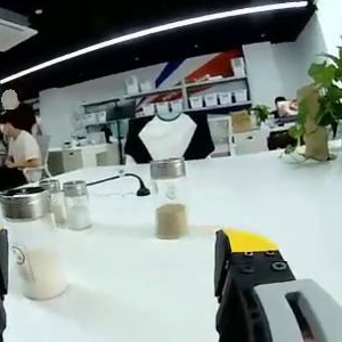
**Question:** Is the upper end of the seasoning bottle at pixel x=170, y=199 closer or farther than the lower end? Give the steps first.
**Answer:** Ends: upper x=168, y=159; lower x=171, y=239
Axis, lower to upper (right, down, forward): [-0.07, -0.97, -0.23]
Result: Closer.

